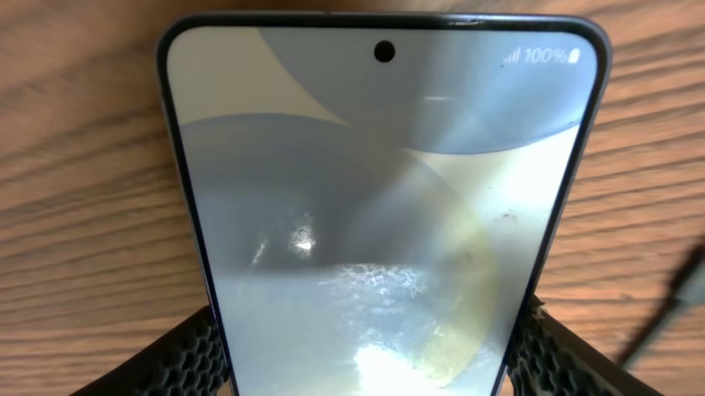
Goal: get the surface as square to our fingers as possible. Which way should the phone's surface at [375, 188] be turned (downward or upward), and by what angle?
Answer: 0°
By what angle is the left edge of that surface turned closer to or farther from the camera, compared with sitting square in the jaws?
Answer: Closer to the camera by 1°
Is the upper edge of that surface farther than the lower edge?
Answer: No
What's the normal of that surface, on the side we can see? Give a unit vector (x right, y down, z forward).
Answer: x=0.02, y=0.44, z=-0.90
